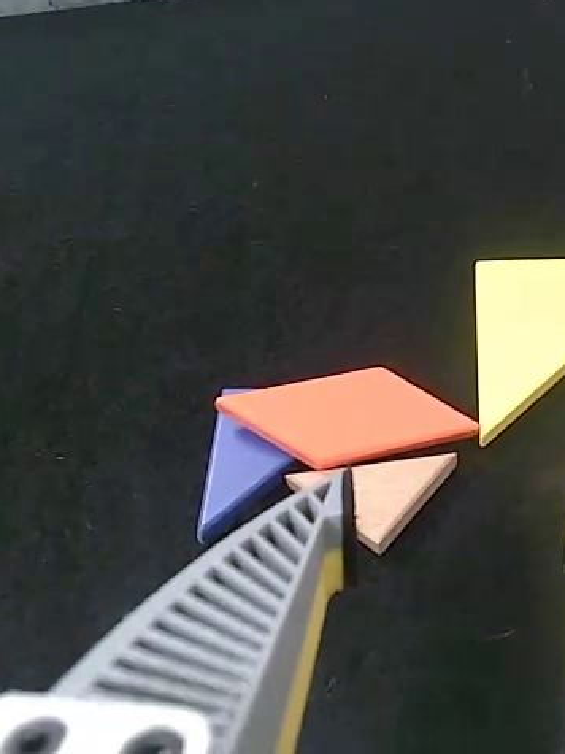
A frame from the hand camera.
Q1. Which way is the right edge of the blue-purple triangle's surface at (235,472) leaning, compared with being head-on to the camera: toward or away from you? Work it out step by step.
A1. Normal (right, down, forward): (-0.22, -0.52, -0.83)
Result: toward

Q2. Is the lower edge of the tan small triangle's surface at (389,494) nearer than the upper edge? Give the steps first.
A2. Normal (right, down, forward): (-0.16, -0.54, -0.83)
Result: yes

